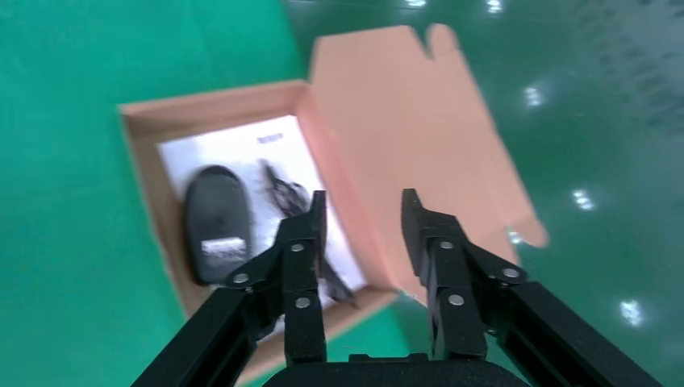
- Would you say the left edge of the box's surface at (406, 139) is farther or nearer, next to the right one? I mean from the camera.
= nearer
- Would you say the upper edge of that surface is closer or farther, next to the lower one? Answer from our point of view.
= farther
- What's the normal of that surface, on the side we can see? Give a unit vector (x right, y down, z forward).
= (0.35, -0.18, -0.92)
